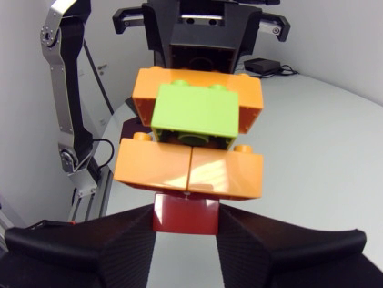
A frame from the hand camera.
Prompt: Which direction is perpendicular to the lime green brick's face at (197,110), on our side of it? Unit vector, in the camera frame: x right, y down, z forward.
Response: x=-0.02, y=-0.21, z=-0.98

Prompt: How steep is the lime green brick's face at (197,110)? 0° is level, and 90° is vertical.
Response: 50°.

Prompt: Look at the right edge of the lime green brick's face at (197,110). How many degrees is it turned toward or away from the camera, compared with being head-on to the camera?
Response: 0°.

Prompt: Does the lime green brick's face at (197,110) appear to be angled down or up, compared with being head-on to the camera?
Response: Up.

